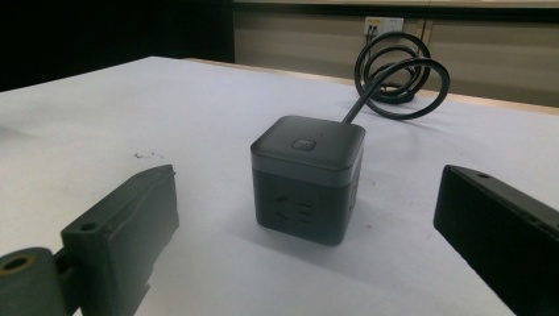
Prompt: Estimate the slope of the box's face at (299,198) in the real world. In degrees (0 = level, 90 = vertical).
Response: 89°

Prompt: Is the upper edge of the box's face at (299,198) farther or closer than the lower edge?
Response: closer

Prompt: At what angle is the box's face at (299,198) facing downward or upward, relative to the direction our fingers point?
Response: downward by 14°

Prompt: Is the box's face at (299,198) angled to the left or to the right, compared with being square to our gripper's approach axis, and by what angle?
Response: to the left by 23°

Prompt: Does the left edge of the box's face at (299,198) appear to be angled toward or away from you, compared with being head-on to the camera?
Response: away from me

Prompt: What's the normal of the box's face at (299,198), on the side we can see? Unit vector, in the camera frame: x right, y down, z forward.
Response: x=-0.38, y=0.48, z=-0.79

